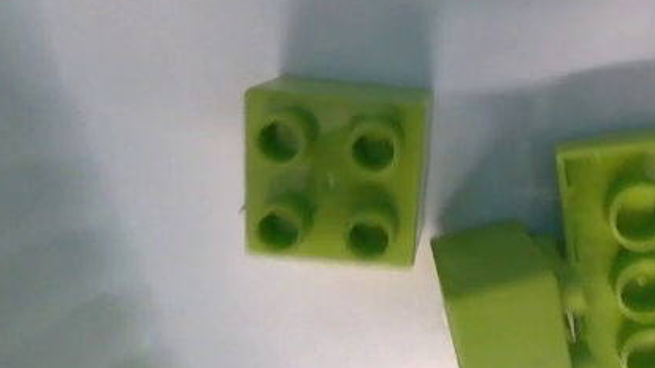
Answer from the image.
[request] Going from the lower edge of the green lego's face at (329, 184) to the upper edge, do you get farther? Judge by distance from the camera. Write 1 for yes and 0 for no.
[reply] 0
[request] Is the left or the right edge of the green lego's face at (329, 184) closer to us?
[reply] Right
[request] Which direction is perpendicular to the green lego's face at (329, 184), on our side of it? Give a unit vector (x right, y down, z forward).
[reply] [-0.20, 0.21, -0.96]
